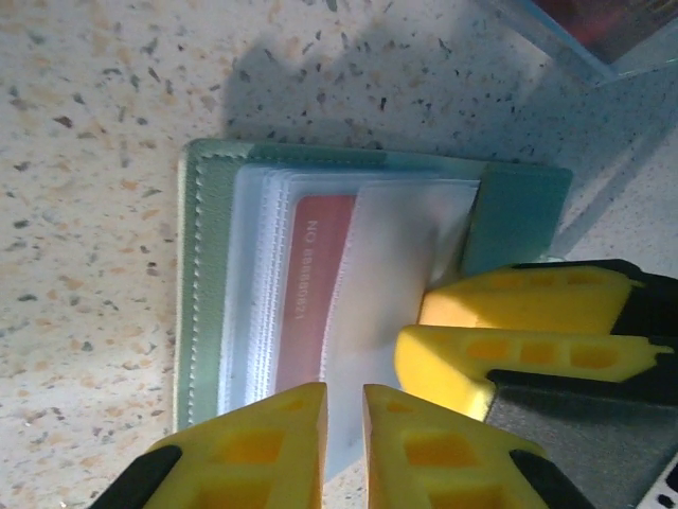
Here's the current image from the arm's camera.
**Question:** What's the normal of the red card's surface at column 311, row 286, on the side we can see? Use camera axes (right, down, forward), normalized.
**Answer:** x=0.58, y=0.36, z=-0.73

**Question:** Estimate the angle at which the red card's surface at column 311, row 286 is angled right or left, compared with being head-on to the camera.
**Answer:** Right by 36°

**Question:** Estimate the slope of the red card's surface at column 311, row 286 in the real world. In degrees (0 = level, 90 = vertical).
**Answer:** 2°

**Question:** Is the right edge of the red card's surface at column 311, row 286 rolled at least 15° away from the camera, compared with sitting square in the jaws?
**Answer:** Yep

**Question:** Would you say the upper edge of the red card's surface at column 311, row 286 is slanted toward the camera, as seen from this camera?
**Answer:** Yep

